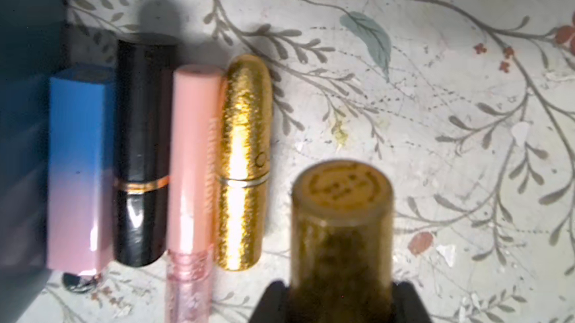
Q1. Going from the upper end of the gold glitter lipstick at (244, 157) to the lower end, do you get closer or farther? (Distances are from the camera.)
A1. Farther

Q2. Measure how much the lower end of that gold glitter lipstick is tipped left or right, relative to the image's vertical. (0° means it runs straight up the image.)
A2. 3 degrees left

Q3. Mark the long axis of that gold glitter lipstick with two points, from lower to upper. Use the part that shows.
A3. (238, 270) and (250, 54)

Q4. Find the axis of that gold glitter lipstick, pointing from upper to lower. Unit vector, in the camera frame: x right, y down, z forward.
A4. x=-0.06, y=0.92, z=0.40

